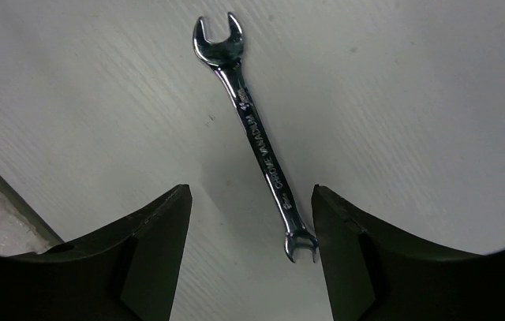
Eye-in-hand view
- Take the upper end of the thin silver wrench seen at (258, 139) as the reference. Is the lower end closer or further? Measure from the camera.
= further
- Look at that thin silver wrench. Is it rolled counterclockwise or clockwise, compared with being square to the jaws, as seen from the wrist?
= counterclockwise
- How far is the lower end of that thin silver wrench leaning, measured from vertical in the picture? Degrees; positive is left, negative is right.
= -22
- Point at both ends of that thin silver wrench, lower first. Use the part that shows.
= (310, 264) and (206, 13)
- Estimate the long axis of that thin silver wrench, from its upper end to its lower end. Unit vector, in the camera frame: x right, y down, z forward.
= x=0.38, y=0.89, z=0.24
